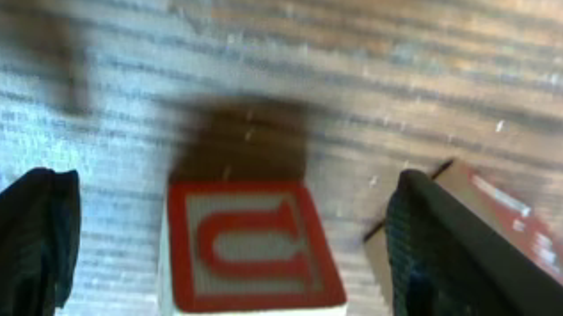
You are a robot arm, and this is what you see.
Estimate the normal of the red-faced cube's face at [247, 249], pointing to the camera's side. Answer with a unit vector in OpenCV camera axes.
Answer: (0.11, -0.76, -0.63)
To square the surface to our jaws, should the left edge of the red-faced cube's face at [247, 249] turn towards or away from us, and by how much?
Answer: Turn it away from us by 3°.
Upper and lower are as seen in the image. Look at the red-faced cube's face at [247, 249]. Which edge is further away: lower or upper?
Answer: Upper.
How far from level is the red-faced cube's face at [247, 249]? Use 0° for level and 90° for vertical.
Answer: 89°.
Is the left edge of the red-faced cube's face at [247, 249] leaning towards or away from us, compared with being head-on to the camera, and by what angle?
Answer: Towards by 7°.
